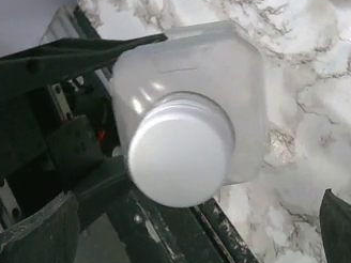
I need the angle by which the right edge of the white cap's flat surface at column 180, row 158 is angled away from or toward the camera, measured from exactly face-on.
7 degrees toward
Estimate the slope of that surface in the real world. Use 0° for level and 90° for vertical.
44 degrees
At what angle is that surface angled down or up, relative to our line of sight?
16 degrees down
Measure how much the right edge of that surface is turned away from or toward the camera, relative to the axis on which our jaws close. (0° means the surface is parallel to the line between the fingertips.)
2 degrees toward
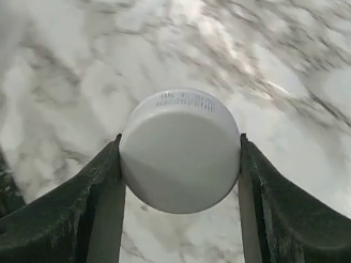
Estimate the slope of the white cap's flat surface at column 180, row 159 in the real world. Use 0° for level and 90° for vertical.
39 degrees
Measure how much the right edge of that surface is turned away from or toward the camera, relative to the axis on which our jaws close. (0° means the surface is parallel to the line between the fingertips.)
1 degree away
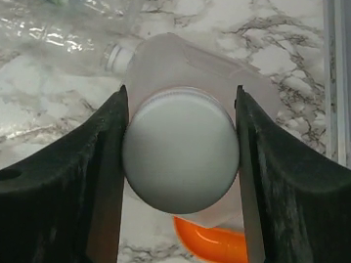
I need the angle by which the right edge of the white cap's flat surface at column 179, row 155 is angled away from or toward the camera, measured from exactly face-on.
0 degrees
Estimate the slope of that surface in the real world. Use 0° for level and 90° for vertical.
10 degrees
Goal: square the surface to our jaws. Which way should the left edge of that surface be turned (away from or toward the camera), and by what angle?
Turn it 3 degrees away from the camera
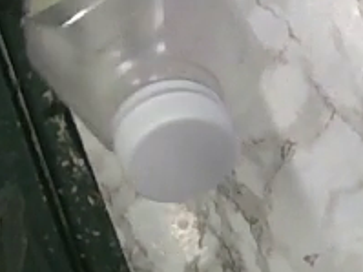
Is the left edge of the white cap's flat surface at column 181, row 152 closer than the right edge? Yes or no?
Yes
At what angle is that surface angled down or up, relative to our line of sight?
37 degrees down
